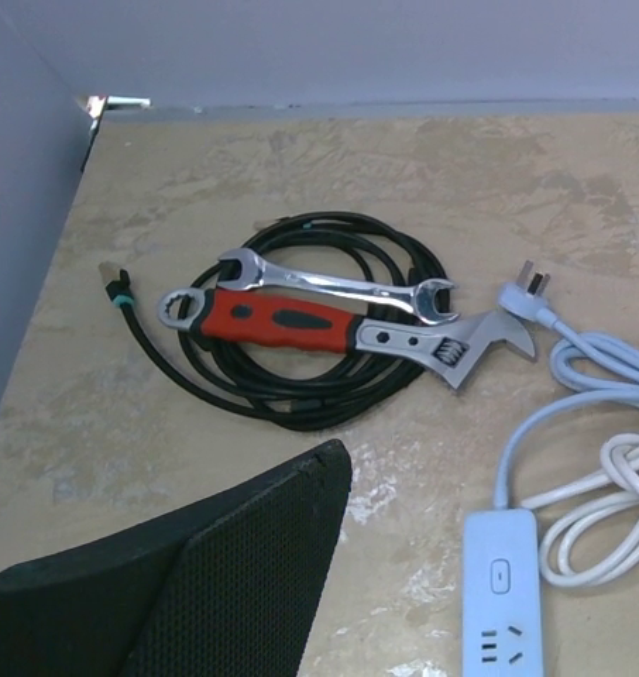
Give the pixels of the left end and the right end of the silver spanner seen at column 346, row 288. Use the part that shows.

column 217, row 265 and column 459, row 308

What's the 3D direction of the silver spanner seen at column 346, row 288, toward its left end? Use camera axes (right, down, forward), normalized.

x=-0.93, y=-0.17, z=0.33

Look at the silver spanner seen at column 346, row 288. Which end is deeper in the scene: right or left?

the left end

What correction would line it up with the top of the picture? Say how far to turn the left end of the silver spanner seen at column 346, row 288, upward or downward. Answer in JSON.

{"turn": "down", "degrees": 10}

